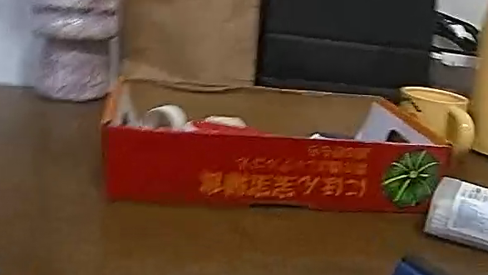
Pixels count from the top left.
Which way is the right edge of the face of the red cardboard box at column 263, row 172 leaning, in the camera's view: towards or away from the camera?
away
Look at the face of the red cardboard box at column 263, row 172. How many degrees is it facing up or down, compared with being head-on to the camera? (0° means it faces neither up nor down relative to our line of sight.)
down by 23 degrees
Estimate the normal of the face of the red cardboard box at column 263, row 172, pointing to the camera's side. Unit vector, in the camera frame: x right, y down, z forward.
[0.13, 0.34, -0.93]
